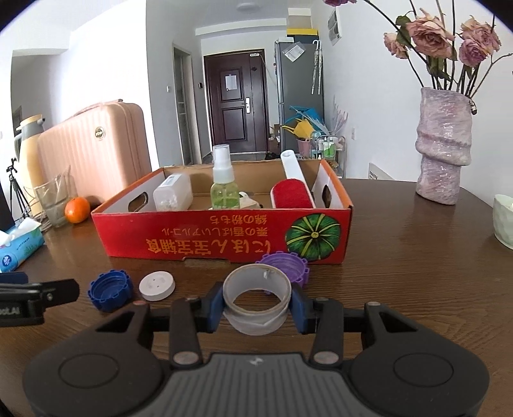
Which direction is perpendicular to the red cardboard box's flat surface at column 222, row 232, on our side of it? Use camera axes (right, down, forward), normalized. x=-0.11, y=0.46, z=-0.88
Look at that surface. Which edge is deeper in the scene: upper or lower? the lower edge
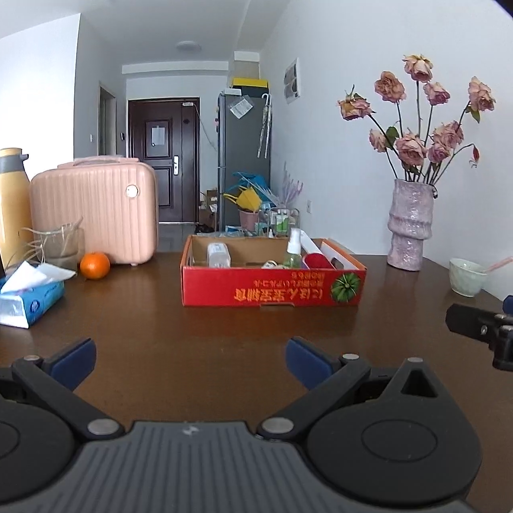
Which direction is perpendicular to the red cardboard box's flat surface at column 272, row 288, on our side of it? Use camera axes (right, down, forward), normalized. x=0.15, y=0.35, z=-0.93
